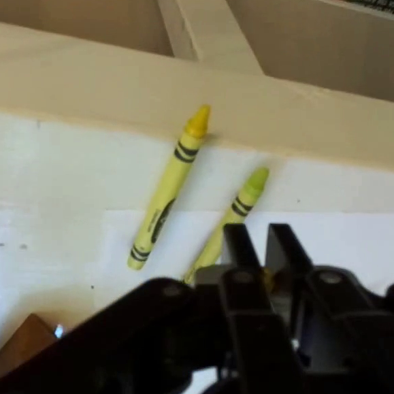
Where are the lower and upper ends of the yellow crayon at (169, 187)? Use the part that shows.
(132, 268) and (206, 105)
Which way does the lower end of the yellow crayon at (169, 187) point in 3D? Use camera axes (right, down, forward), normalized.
[-0.36, 0.70, 0.61]
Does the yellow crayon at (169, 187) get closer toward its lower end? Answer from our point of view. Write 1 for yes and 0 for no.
0
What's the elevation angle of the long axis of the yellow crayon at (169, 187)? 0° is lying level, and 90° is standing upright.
0 deg
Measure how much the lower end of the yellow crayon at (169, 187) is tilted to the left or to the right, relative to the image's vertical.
25 deg left
